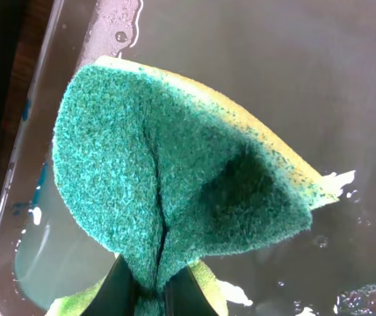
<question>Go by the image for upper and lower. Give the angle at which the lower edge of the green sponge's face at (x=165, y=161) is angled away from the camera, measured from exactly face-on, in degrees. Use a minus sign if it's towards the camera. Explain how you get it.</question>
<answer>Normal (right, down, forward): x=0.00, y=-0.07, z=-1.00
Result: -3</answer>
